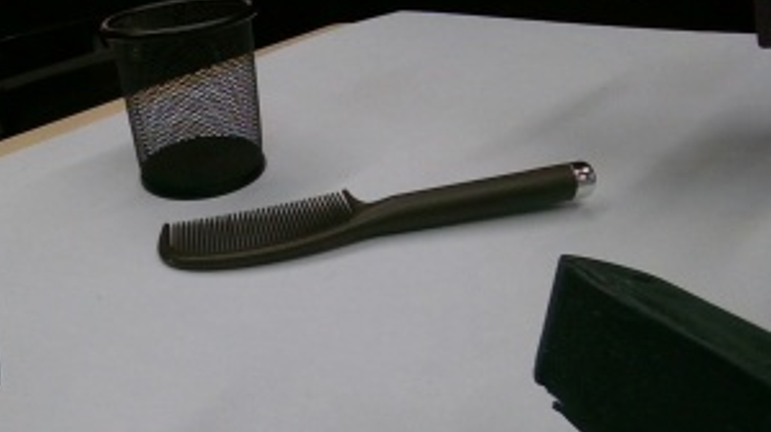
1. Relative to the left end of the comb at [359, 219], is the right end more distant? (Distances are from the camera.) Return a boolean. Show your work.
Ends: right [595, 180]; left [160, 252]
Axis, left to right (right, down, forward): x=0.97, y=-0.15, z=0.19
Result: true
